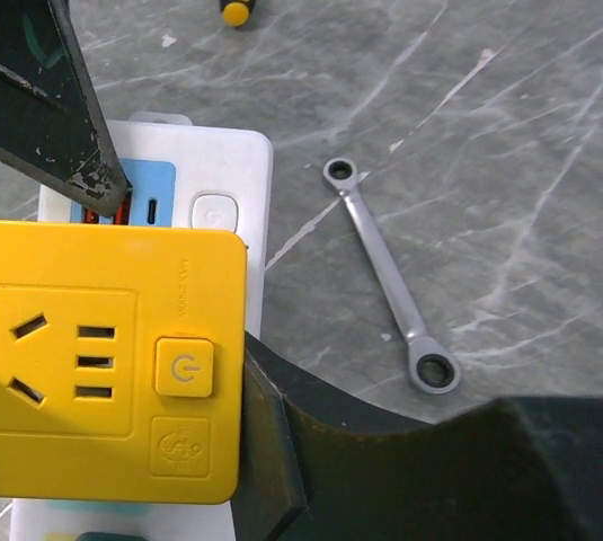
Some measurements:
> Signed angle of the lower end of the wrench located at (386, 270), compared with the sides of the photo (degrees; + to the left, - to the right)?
-26
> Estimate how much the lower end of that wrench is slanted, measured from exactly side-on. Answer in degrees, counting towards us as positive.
19
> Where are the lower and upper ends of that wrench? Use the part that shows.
(444, 393) and (332, 159)
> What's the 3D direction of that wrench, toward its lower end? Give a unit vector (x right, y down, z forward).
x=0.33, y=0.87, z=-0.36
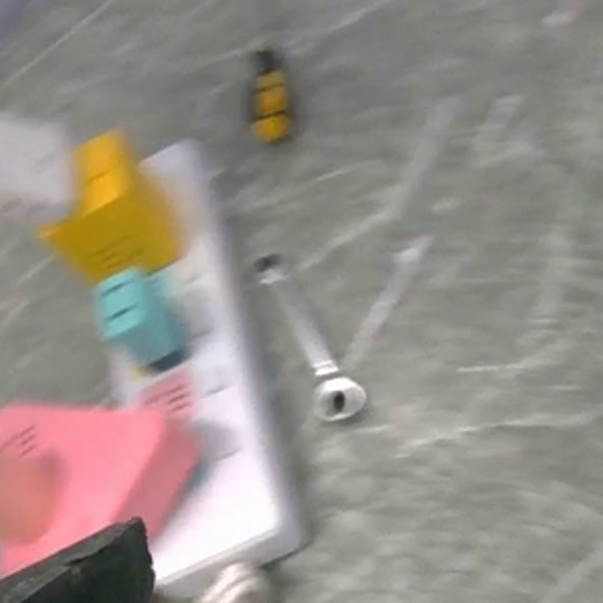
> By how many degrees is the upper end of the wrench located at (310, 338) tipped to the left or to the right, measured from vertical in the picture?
26 deg left
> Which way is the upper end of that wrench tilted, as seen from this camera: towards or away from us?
away
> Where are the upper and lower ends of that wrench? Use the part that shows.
(269, 254) and (349, 419)
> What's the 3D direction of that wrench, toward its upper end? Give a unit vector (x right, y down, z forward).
x=-0.31, y=-0.65, z=0.69
